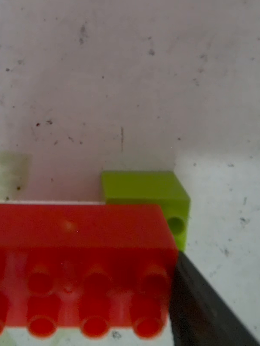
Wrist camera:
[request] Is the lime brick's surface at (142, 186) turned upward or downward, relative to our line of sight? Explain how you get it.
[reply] Normal (right, down, forward): (0.06, -0.84, -0.53)
Result: upward
